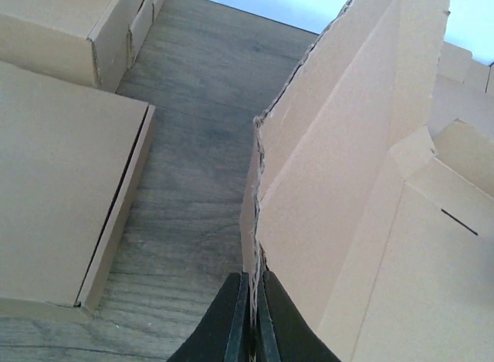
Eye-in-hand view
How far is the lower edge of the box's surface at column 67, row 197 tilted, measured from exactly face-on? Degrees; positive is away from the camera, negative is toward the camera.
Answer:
-27
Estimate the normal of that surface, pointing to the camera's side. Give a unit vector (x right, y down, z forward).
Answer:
(0.29, -0.49, -0.82)
